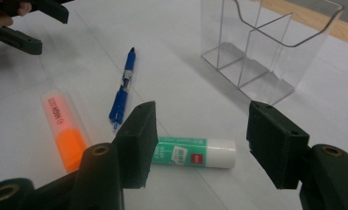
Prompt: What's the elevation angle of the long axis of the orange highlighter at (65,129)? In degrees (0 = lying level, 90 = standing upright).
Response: 0°

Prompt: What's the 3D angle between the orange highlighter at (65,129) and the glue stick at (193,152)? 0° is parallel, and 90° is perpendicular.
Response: 48°

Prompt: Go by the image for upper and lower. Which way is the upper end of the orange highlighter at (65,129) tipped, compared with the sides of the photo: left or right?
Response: left

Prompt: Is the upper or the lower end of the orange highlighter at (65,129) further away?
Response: the upper end

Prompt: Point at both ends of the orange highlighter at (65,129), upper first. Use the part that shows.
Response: (49,90) and (79,168)

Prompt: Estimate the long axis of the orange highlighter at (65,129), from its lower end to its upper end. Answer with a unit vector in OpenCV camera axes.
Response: (-0.56, -0.61, 0.55)

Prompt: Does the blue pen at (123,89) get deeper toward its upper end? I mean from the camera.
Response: yes

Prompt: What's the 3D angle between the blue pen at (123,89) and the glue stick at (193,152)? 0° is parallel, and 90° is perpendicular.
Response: 84°

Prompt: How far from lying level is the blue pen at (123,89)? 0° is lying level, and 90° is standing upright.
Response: 0°

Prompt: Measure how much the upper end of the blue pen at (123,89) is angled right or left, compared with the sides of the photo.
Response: right by 14°

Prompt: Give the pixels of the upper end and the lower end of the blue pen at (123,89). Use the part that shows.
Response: (134,47) and (113,130)

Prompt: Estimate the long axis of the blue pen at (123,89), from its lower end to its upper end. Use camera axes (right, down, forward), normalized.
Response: (0.02, -0.79, 0.62)

